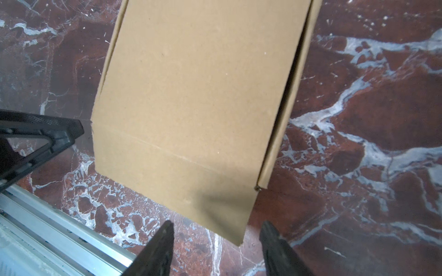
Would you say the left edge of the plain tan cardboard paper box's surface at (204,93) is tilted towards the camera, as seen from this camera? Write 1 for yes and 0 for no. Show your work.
Normal (right, down, forward): x=-0.23, y=-0.04, z=-0.97
Result: 0
